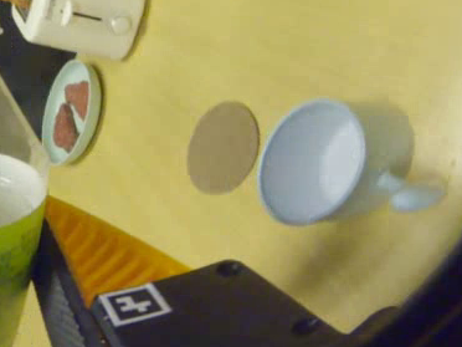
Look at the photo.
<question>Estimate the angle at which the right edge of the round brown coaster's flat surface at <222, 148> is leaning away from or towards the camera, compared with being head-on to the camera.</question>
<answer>towards by 49°</answer>
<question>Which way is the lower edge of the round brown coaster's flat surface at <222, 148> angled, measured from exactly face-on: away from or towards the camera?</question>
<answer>towards</answer>
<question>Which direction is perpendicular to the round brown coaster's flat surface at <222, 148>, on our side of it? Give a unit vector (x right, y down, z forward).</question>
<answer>[-0.73, -0.13, -0.67]</answer>
